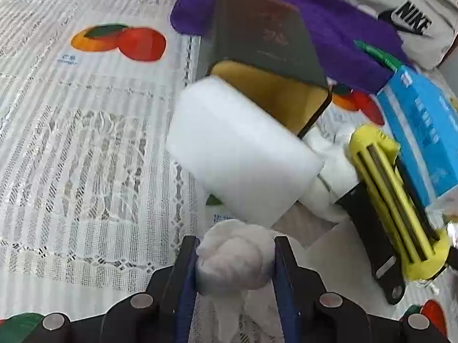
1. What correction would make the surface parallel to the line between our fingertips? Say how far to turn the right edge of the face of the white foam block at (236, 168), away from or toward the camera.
Turn it away from the camera by 31°.
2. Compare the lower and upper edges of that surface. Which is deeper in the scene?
The lower edge.
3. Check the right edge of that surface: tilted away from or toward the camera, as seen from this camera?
Toward the camera.
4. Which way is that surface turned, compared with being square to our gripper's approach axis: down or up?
Down.
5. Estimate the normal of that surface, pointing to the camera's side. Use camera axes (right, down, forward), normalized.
(-0.52, 0.48, -0.71)
